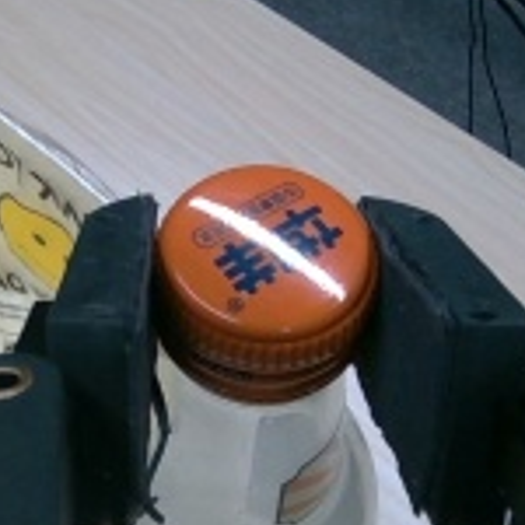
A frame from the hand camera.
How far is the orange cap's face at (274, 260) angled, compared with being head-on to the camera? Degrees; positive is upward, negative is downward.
37

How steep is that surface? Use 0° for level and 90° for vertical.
4°.

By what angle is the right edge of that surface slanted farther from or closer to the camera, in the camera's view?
Farther from the camera by 8°.

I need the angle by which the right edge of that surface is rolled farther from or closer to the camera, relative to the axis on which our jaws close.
Farther from the camera by 1°.

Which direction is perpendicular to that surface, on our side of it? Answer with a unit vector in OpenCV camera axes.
[0.09, -0.60, -0.80]

